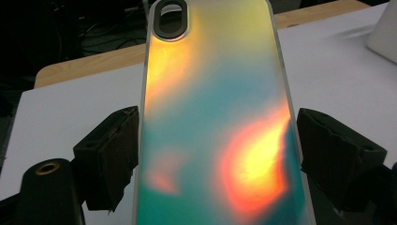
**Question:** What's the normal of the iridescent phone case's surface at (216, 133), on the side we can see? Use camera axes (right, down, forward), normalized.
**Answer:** [0.01, -0.26, -0.97]

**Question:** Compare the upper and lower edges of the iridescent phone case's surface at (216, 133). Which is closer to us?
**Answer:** the lower edge

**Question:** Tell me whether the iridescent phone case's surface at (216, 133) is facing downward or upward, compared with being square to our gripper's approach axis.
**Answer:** upward

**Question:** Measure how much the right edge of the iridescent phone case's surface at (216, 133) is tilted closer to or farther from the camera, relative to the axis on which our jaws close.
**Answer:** 0 degrees

